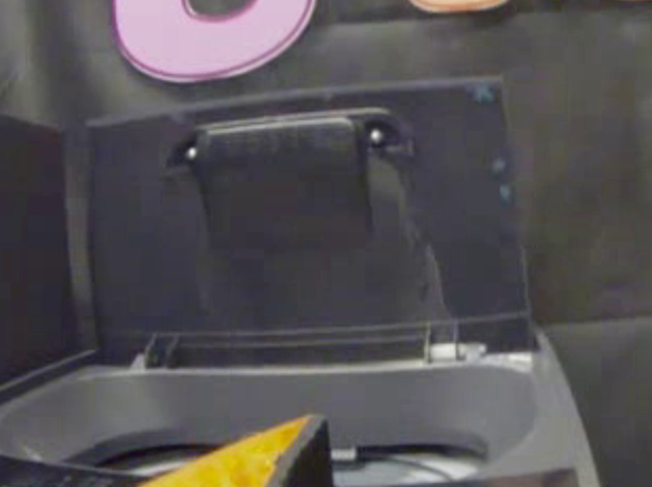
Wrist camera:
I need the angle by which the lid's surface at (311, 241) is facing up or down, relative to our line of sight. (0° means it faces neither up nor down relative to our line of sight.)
0°.
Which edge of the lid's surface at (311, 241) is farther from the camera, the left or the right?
The left edge.
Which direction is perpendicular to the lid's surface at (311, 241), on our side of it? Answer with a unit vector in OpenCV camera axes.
[-0.25, 0.00, -0.97]
